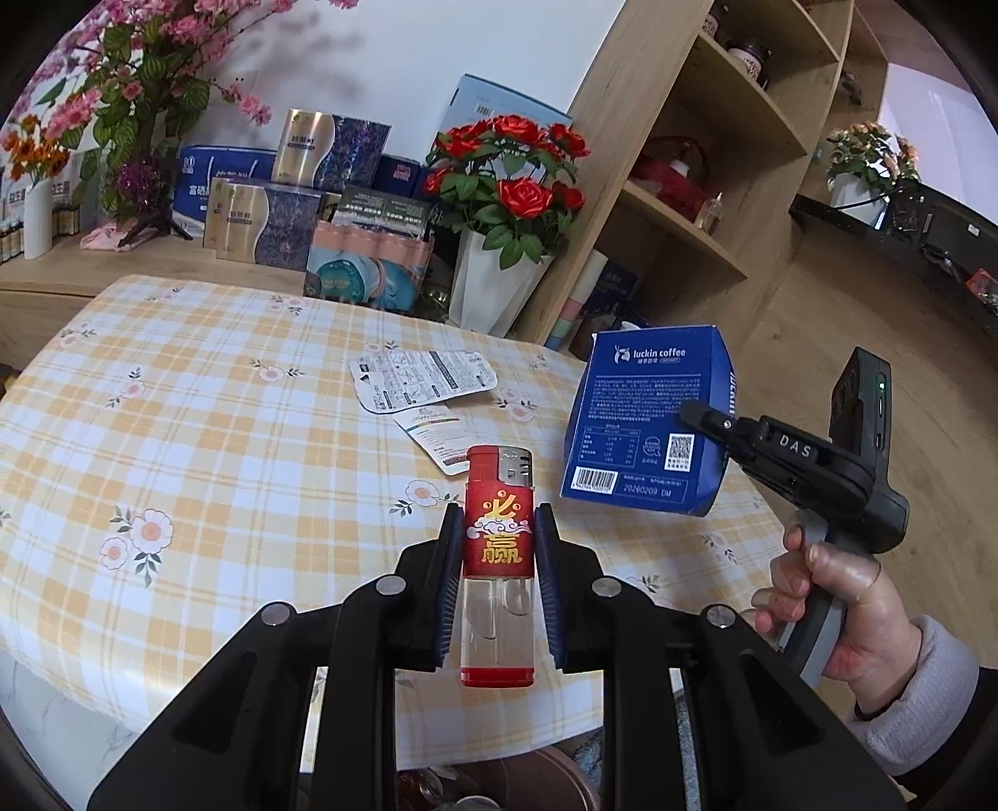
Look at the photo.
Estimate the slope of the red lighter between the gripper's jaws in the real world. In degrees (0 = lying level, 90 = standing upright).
21°

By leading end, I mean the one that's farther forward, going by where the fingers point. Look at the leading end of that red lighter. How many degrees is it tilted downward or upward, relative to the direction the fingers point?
43° up

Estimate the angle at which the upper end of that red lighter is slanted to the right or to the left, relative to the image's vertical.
1° left

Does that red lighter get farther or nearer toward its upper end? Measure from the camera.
farther

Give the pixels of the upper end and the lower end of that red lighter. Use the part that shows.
(497, 445) and (500, 687)

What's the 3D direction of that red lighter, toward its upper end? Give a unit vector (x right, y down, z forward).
[-0.02, -0.84, 0.54]

